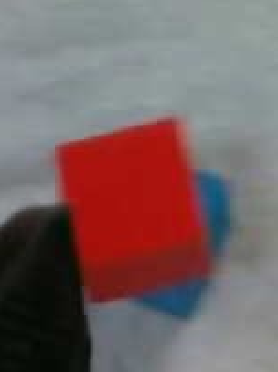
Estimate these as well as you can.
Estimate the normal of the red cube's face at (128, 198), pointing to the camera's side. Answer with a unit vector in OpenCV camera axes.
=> (-0.12, -0.38, -0.92)
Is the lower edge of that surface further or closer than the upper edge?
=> closer
